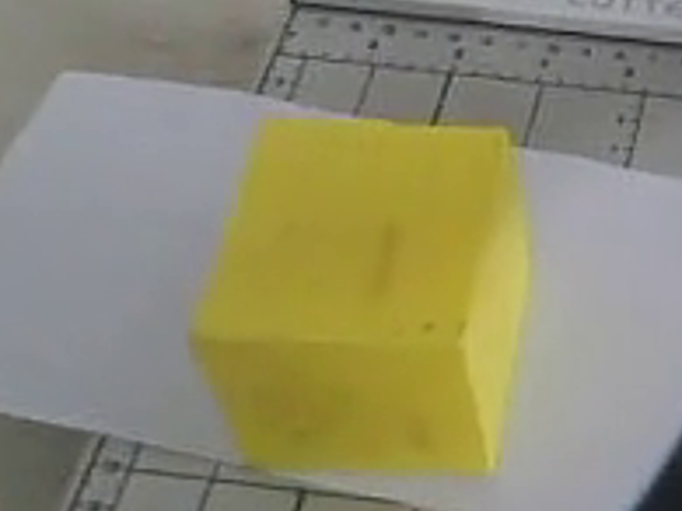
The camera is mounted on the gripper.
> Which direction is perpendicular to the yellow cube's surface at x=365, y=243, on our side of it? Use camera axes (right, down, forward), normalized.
[-0.18, -0.57, -0.80]
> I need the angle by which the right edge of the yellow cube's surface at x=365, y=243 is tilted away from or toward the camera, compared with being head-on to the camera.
12 degrees toward
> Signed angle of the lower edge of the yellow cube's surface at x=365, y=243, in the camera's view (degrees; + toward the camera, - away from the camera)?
35
